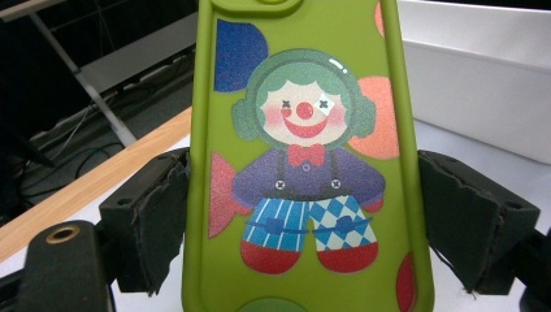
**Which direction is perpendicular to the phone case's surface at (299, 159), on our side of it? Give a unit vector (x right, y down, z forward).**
x=0.01, y=-0.22, z=-0.97

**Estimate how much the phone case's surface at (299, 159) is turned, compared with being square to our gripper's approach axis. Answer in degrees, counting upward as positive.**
30

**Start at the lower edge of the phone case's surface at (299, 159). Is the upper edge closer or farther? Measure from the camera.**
Farther.

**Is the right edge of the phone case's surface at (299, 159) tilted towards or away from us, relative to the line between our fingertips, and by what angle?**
1° away.

